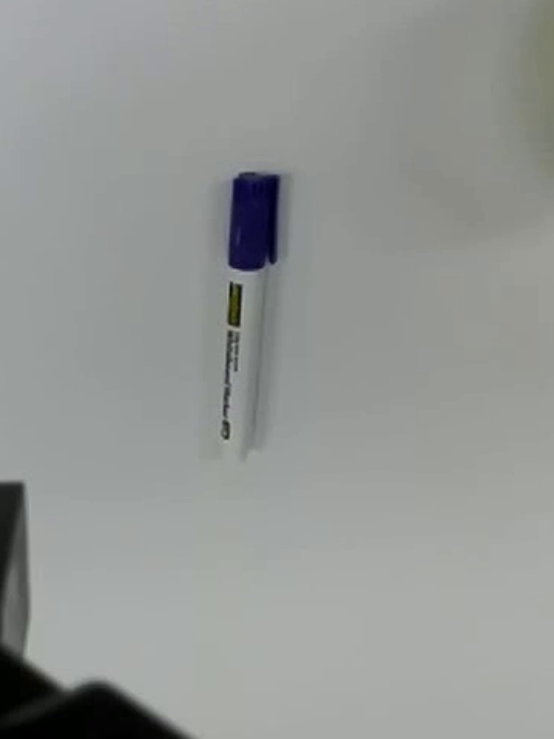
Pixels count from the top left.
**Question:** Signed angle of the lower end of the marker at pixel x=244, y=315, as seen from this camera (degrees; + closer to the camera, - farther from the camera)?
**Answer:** -25

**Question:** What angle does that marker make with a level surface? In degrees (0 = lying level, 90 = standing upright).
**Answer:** 0 degrees

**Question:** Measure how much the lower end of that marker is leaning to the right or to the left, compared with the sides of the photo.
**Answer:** 5 degrees left

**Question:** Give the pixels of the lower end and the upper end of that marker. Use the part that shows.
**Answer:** x=233, y=455 and x=256, y=173

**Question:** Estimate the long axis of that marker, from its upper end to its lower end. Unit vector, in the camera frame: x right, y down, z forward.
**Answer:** (-0.09, 0.89, 0.45)

